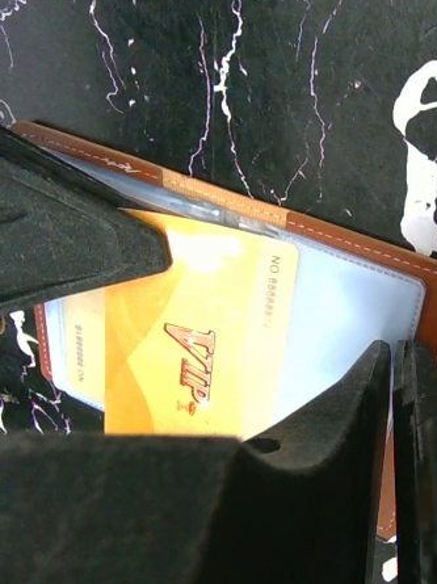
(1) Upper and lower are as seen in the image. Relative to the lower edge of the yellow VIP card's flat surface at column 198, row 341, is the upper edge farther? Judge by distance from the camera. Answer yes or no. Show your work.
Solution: Normal (right, down, forward): x=-0.40, y=0.40, z=-0.82
Result: No
